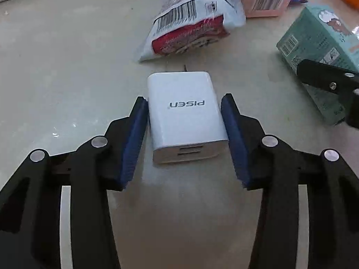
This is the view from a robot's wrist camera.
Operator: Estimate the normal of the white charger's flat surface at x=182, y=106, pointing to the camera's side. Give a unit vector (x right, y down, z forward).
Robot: [-0.02, -0.44, -0.90]
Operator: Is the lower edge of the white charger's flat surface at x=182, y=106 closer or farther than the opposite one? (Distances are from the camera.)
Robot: Closer.
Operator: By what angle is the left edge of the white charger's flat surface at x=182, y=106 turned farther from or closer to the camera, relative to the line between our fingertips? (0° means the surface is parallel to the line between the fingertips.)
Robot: Farther by 1°.
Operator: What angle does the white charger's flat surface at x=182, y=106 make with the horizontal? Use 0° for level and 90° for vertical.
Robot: 12°.
